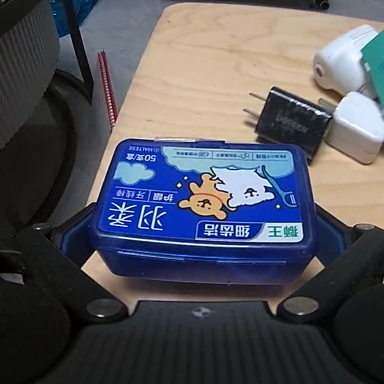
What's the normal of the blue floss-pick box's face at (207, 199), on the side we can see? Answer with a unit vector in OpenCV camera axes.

x=-0.05, y=-0.54, z=-0.84

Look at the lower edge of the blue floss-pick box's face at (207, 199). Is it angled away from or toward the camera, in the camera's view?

toward

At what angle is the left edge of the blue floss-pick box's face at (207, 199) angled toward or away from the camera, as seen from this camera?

1° away

